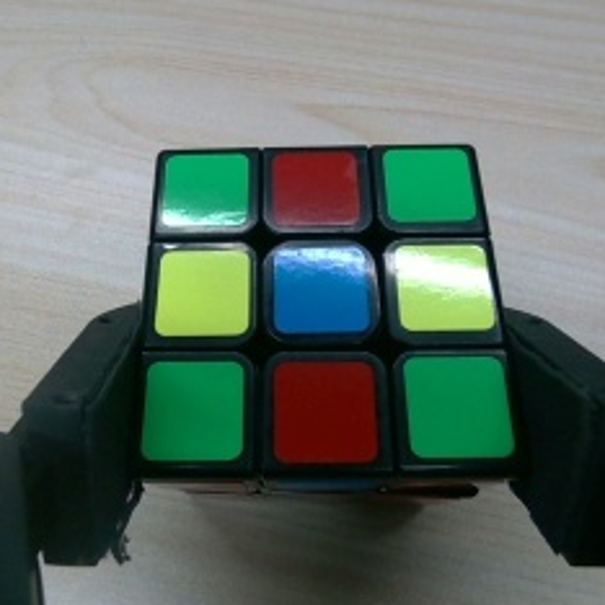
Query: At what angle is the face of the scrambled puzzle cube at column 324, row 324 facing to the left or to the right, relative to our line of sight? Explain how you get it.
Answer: Normal (right, down, forward): x=0.03, y=-0.39, z=-0.92
Result: 4 deg right
